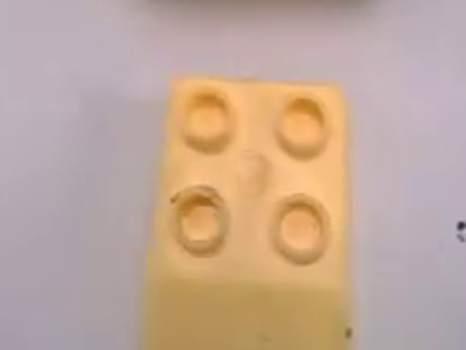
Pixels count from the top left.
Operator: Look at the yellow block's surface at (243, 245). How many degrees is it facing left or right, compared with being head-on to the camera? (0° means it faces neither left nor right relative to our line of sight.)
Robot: Left by 5 deg.
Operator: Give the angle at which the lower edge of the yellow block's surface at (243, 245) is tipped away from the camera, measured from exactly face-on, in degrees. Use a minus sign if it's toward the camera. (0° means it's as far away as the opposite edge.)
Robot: -3
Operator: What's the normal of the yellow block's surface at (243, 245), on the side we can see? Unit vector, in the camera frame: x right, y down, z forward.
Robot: [-0.09, -0.12, -0.99]
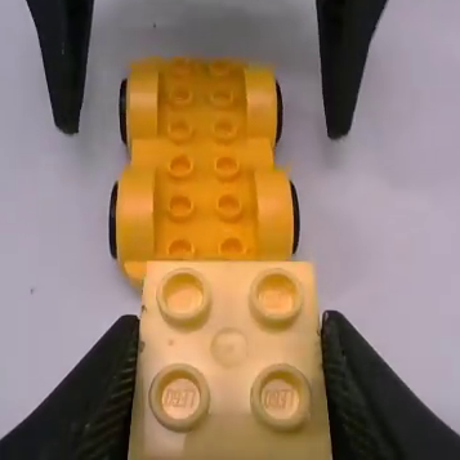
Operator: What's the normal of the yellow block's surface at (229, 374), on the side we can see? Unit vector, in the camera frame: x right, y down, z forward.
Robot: [0.01, -0.38, -0.92]
